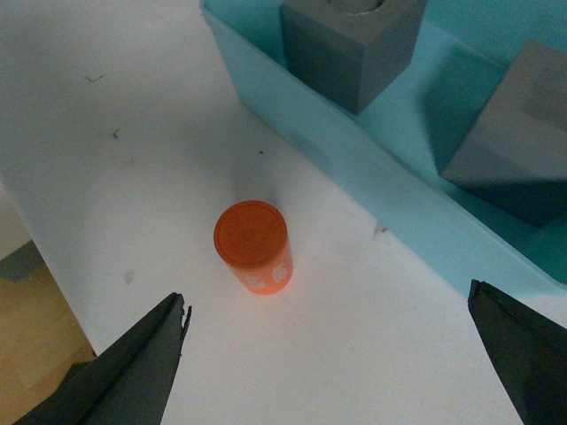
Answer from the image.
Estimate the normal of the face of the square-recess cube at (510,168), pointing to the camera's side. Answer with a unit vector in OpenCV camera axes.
(-0.62, 0.71, -0.33)
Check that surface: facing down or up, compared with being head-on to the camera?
down
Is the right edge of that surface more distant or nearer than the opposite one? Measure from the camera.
nearer
